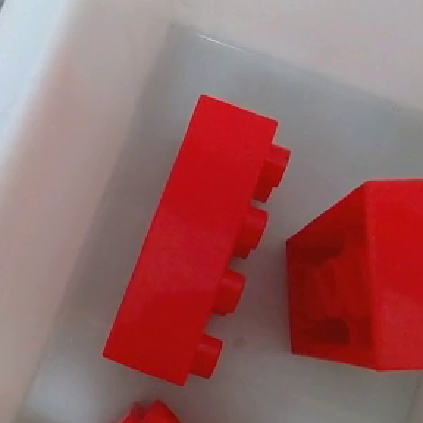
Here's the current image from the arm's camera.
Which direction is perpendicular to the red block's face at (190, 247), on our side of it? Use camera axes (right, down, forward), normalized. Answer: x=0.09, y=-0.22, z=-0.97
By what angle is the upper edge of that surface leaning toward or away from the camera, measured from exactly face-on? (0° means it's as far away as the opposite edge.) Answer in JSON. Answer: {"direction": "away", "degrees": 9}
